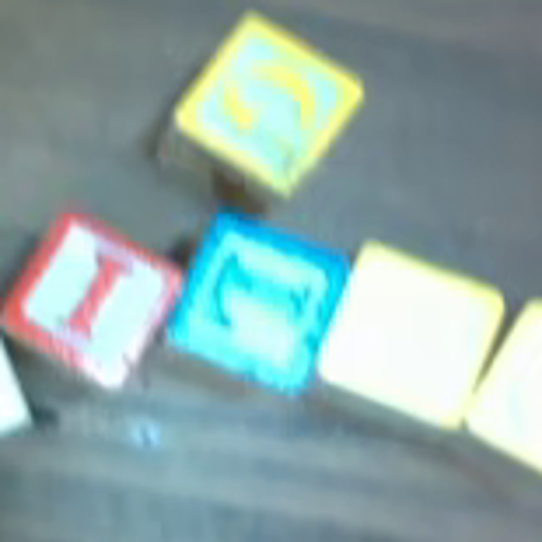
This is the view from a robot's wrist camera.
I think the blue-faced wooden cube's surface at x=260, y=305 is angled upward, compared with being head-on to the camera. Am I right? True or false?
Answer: True.
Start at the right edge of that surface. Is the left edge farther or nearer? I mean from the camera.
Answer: Nearer.
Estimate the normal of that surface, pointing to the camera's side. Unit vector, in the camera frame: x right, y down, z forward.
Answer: x=0.22, y=-0.16, z=-0.96
